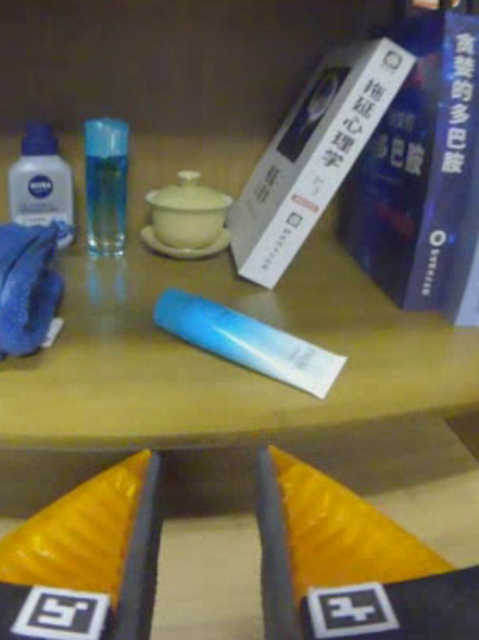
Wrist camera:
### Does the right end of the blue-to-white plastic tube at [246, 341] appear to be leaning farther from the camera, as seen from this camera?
no

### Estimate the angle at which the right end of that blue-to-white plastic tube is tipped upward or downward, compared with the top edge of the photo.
down by 23°

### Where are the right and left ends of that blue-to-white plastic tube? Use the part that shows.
[337, 380] and [156, 302]

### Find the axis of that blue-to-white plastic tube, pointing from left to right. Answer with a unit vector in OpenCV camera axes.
[0.88, 0.42, -0.22]

